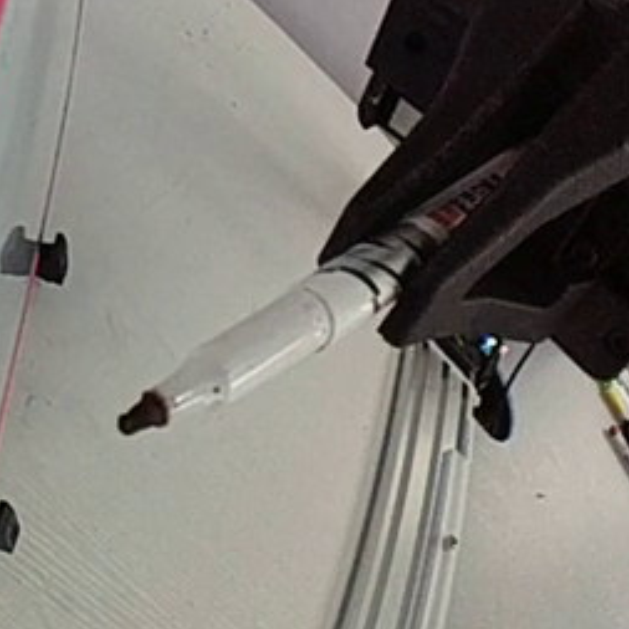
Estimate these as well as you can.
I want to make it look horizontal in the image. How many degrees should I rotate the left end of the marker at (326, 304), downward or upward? turn it 35 deg upward
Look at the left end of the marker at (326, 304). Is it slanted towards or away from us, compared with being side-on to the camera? towards us
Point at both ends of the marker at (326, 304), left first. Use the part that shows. (123, 434) and (519, 157)
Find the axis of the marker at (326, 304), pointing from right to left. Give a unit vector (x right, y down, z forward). (-0.59, 0.39, -0.71)
